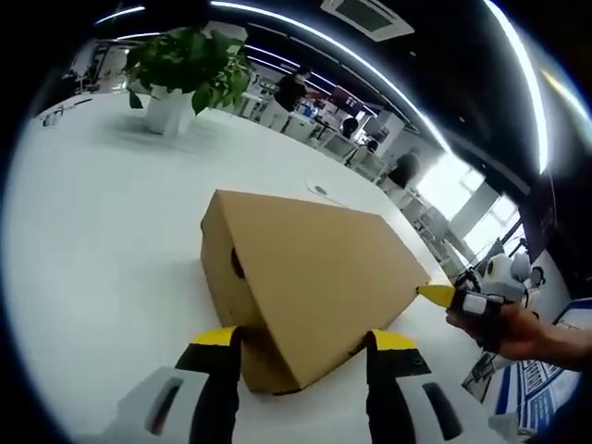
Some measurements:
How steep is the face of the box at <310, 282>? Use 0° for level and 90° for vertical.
2°
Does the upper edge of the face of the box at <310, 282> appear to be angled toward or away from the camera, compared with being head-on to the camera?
away
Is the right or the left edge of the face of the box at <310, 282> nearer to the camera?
left
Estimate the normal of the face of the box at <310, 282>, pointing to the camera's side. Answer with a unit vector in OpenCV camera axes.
(0.48, -0.70, -0.53)
